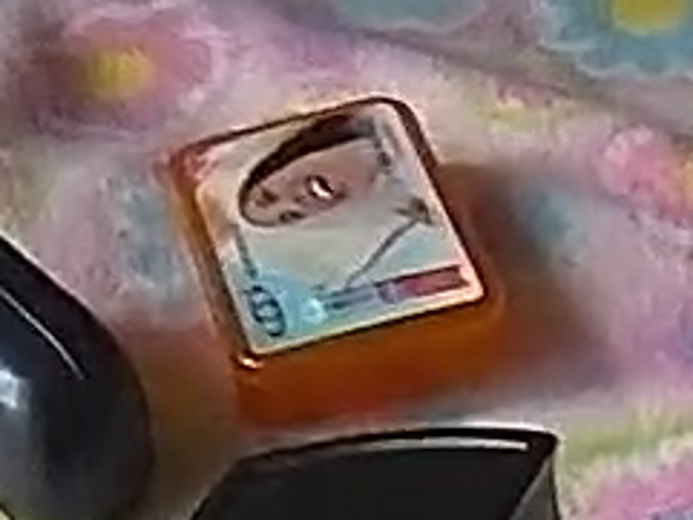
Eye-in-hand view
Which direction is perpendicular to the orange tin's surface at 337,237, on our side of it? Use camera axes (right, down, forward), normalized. [-0.13, -0.75, -0.65]
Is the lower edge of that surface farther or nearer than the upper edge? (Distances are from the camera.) nearer
